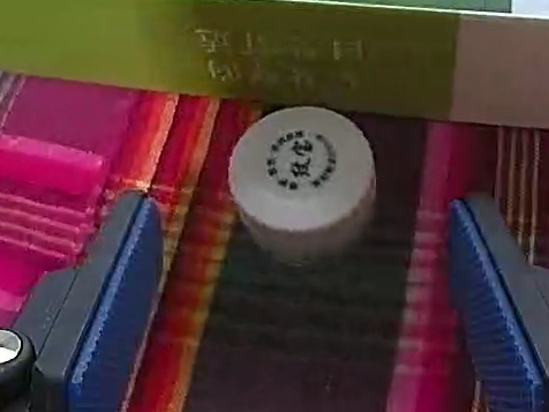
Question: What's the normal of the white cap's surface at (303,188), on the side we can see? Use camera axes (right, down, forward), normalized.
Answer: (-0.16, -0.43, -0.89)

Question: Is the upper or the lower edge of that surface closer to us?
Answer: lower

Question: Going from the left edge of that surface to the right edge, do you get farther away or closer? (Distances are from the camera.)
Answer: closer

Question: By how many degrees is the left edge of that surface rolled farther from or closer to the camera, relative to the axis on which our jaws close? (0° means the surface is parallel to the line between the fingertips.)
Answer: farther by 8 degrees

